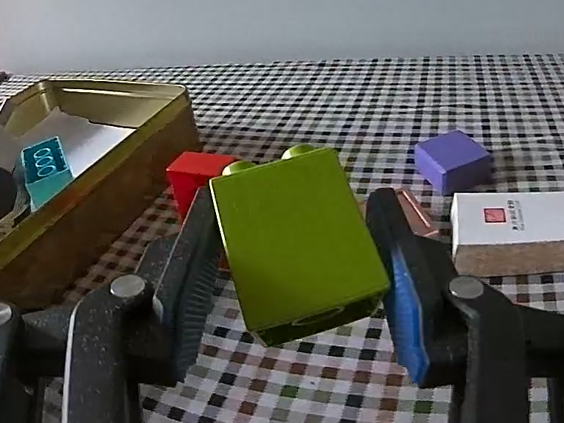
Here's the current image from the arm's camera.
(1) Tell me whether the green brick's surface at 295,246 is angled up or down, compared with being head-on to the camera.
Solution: up
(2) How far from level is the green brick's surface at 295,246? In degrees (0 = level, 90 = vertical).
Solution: 28°
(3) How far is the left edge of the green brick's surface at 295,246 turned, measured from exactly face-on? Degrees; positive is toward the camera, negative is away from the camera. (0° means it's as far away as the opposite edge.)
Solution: -2
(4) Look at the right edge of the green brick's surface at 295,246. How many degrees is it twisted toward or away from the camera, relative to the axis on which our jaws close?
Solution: toward by 3°
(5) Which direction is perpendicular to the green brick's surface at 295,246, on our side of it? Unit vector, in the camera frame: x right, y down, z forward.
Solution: [-0.06, -0.39, -0.92]
